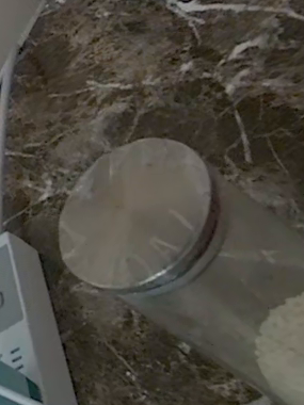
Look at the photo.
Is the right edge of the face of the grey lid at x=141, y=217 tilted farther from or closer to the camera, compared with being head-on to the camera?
Closer
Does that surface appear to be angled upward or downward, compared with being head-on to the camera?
Up
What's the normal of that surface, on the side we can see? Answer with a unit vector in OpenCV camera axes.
x=-0.58, y=-0.42, z=-0.70
